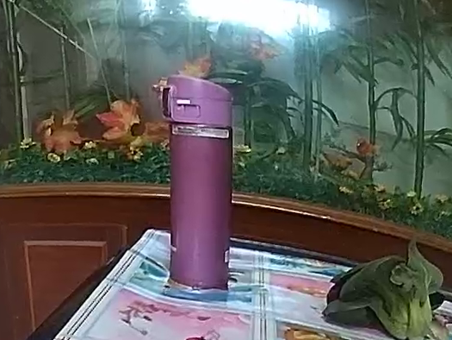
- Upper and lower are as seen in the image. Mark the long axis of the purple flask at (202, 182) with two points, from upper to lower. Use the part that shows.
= (198, 74) and (200, 293)
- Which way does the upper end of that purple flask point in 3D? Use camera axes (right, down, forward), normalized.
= (0.05, -0.99, -0.11)
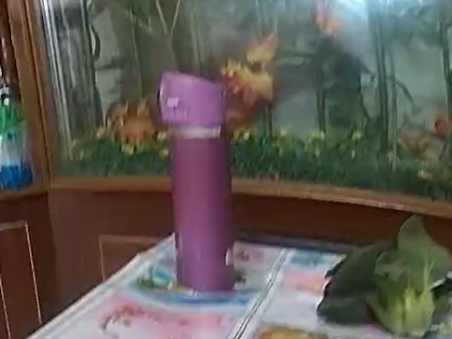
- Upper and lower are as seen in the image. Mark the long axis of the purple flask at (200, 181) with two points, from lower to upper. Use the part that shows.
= (207, 291) and (188, 72)
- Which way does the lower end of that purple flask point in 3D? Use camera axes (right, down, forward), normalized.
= (0.04, 0.99, 0.14)
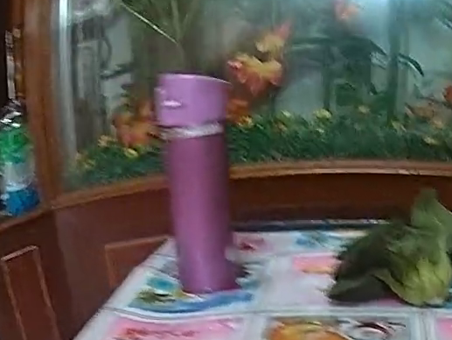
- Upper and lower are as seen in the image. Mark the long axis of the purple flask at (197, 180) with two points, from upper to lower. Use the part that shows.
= (194, 69) and (207, 292)
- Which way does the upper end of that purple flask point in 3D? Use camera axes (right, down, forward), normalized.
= (-0.08, -0.98, -0.17)
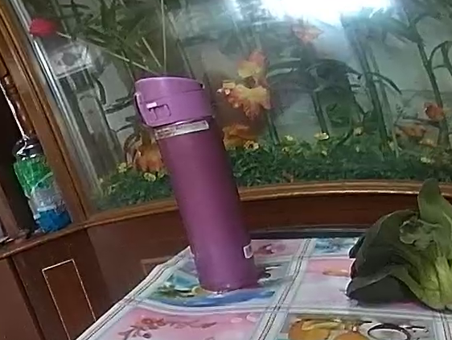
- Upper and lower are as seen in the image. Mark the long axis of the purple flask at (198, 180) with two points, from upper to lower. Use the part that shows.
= (158, 72) and (230, 292)
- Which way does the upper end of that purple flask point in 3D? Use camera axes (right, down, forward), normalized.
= (-0.24, -0.97, -0.09)
